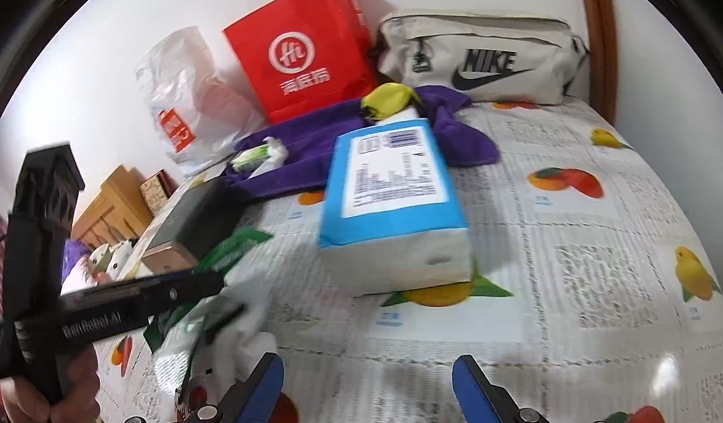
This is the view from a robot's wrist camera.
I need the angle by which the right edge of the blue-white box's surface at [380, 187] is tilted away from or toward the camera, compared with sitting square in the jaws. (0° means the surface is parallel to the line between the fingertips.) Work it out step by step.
Normal (right, down, forward): [-0.28, -0.73, -0.63]
Line between the fingertips: [1.00, 0.00, -0.02]
Result: toward by 15 deg
